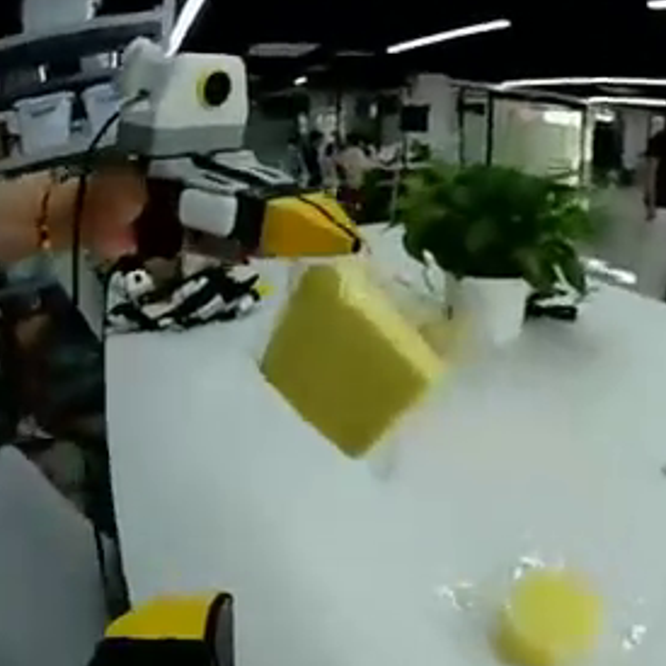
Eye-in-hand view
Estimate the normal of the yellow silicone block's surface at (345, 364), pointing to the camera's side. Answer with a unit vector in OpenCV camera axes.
(-0.54, 0.12, -0.84)
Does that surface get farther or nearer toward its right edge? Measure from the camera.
Nearer.
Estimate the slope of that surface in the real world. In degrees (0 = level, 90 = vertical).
77 degrees.
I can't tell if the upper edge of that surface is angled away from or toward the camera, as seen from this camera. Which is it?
Toward.
